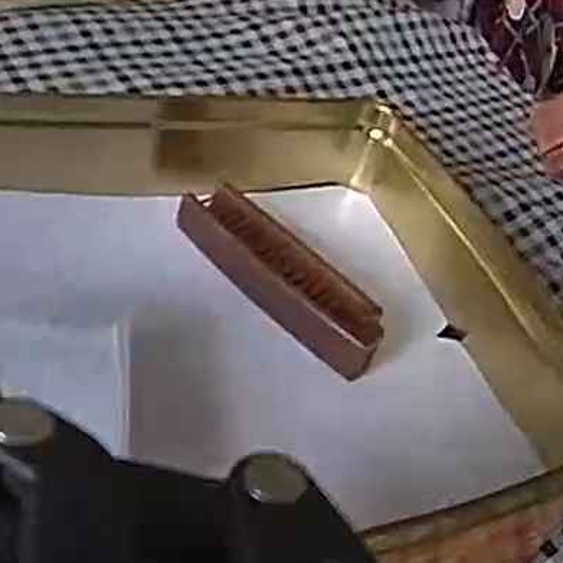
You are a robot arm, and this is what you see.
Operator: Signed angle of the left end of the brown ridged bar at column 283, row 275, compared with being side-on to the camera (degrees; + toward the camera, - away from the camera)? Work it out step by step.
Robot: Ends: left column 184, row 193; right column 378, row 358
Axis, right to left (right, down, forward): (-0.71, -0.57, 0.41)
Result: -25
